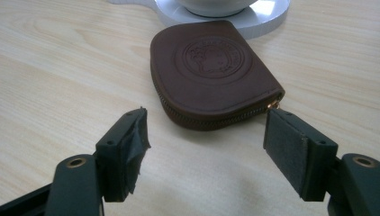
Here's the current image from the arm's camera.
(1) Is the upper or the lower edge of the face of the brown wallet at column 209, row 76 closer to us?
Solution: lower
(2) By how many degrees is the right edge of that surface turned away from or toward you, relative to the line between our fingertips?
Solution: 3° toward
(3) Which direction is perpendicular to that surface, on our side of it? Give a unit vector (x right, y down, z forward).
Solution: (-0.04, -0.59, -0.81)
